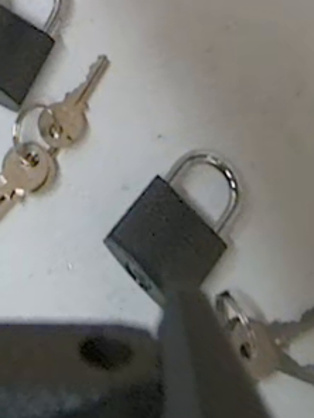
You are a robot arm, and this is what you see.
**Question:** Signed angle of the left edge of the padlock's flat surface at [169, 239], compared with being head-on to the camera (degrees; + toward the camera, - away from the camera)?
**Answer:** 18

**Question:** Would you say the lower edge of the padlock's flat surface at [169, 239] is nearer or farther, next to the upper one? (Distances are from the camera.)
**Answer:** Nearer.

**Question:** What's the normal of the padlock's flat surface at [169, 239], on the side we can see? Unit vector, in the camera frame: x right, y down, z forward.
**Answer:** x=0.28, y=-0.25, z=-0.93

